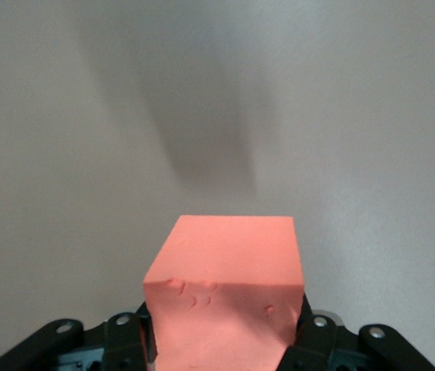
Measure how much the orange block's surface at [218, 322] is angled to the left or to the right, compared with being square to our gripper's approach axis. To the left by 3°.
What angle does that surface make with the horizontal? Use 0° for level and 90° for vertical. 4°.
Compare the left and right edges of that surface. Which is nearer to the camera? The right edge.
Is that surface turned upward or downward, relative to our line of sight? Downward.
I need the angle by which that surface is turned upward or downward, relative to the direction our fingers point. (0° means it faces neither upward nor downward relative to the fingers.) Downward by 13°.
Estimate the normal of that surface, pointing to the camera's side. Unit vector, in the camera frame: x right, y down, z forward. (-0.15, 0.30, -0.94)
